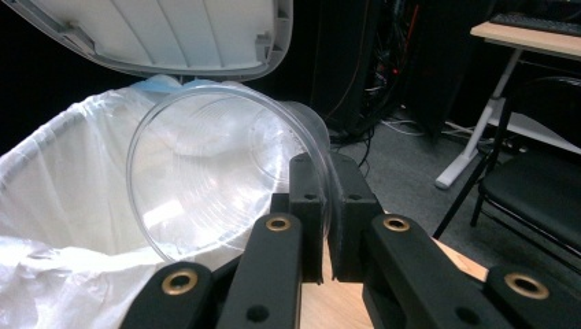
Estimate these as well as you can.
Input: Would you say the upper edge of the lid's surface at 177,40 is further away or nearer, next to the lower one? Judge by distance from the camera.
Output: Nearer
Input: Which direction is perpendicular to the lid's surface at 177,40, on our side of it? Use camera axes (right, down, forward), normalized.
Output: x=-0.04, y=0.96, z=-0.27
